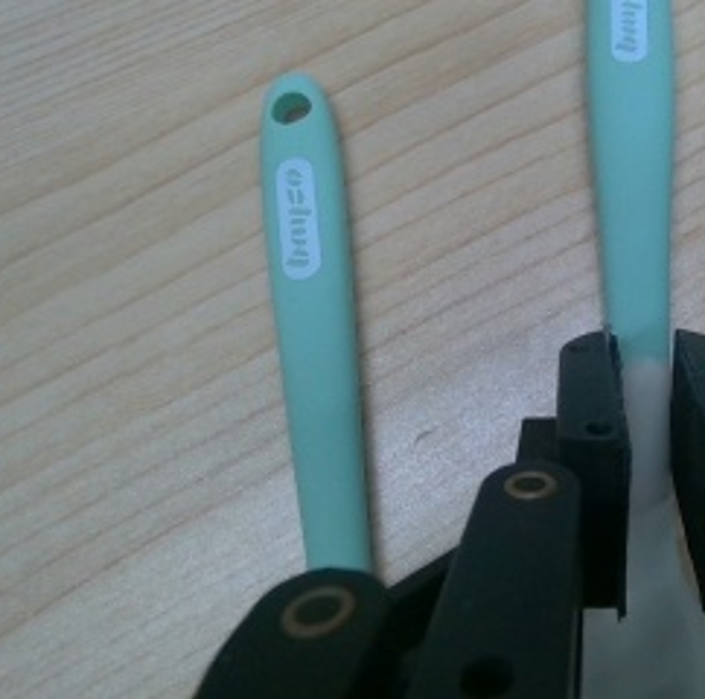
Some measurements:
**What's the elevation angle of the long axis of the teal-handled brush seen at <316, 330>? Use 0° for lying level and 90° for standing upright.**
2°

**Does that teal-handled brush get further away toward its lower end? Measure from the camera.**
Nope

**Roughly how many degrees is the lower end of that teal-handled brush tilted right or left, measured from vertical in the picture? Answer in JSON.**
{"direction": "right", "degrees": 5}

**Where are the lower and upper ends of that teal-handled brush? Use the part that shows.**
<338, 576> and <295, 74>

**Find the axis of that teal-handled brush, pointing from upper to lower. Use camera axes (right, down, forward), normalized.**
[0.09, 0.96, -0.26]

